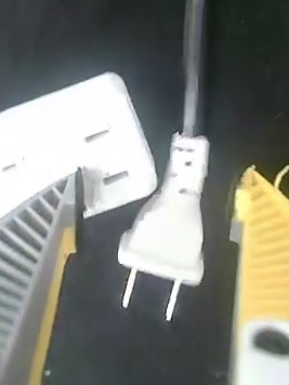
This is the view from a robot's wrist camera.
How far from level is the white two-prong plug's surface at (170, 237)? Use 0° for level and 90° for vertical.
10 deg.

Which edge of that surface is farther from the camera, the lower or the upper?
Lower.

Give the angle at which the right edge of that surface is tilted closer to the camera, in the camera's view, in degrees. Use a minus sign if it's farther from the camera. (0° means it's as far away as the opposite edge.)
3

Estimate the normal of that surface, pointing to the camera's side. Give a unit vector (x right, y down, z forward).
(-0.09, 0.23, -0.97)

